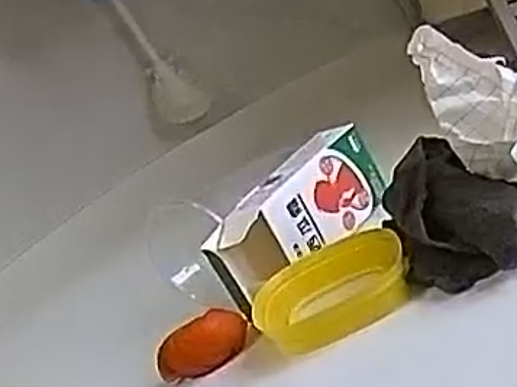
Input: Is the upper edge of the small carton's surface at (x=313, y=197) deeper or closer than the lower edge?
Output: Deeper
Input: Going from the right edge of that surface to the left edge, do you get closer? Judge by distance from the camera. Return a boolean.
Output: True
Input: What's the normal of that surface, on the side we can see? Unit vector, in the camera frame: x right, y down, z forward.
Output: x=0.73, y=-0.19, z=-0.66
